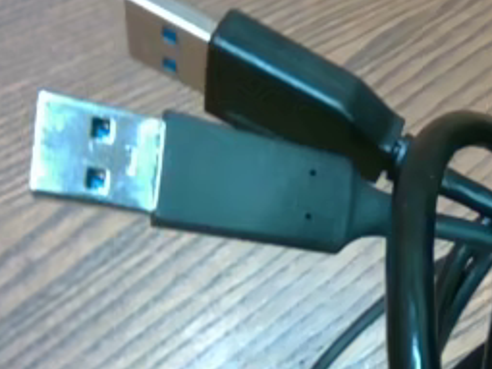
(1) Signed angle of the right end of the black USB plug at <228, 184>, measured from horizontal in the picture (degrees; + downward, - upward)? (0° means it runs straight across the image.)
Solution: 12
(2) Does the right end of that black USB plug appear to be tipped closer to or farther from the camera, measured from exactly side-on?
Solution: farther from the camera
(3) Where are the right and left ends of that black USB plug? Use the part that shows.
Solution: <388, 219> and <33, 143>
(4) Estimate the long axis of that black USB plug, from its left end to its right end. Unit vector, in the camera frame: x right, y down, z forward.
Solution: (0.96, 0.18, 0.21)
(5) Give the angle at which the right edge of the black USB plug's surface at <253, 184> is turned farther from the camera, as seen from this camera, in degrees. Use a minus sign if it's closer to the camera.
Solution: 14
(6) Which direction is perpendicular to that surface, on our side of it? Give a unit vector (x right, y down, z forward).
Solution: (0.23, 0.03, -0.97)
